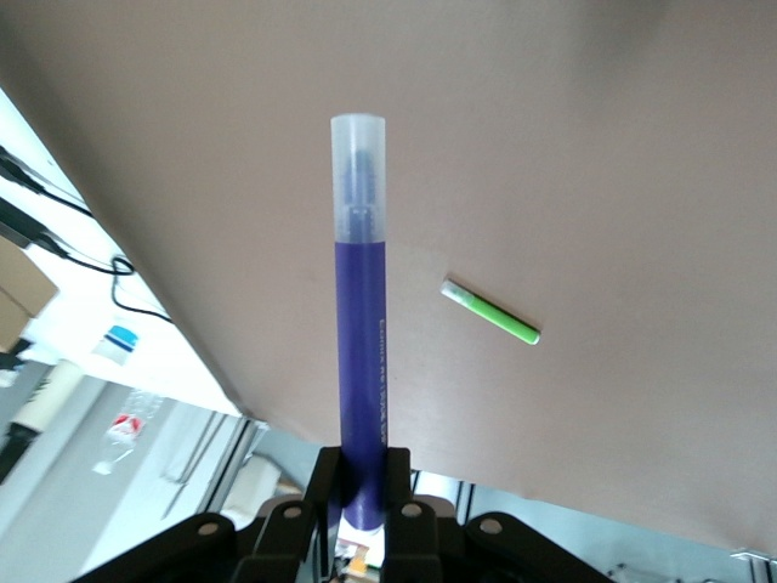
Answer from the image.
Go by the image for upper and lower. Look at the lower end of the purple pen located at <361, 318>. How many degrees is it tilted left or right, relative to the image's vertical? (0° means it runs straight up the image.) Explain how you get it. Ends: lower <365, 530>; upper <358, 114>
Result: Right by 1 degree.
